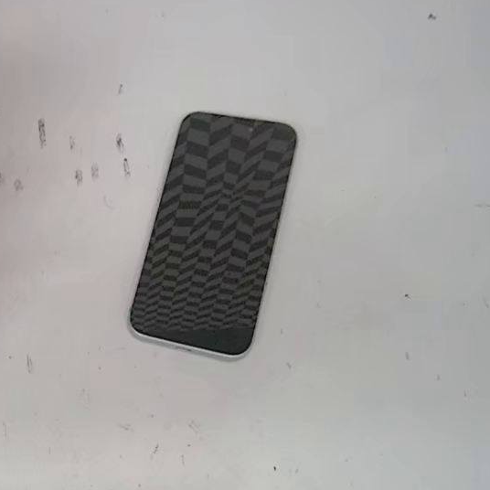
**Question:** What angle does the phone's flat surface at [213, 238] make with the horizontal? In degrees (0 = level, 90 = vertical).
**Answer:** 1°

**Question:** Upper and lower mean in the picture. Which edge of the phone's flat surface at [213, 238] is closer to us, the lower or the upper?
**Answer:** the lower edge

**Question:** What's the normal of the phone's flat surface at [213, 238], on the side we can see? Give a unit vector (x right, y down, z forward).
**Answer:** x=0.23, y=-0.51, z=-0.83

